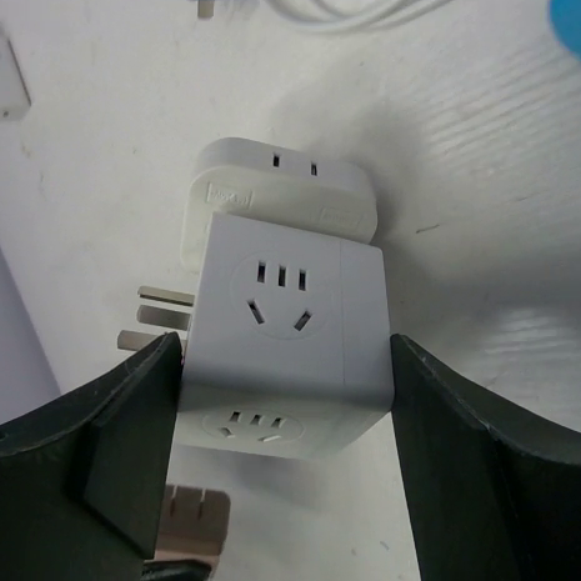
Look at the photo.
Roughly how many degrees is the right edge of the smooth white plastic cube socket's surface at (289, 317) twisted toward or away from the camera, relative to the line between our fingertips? 15 degrees away
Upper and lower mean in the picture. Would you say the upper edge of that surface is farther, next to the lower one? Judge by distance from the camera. yes
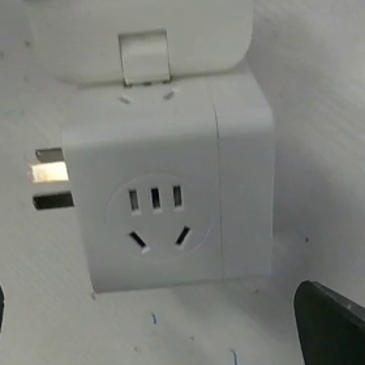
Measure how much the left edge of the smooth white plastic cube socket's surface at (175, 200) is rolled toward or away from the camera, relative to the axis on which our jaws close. 0 degrees
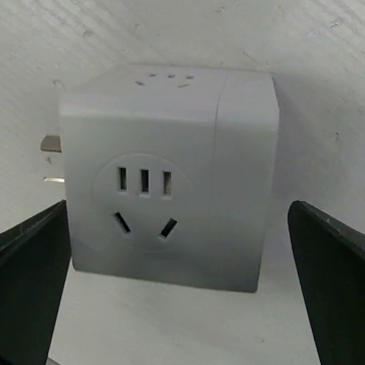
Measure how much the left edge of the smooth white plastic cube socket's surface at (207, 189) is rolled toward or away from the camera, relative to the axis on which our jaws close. 9 degrees away
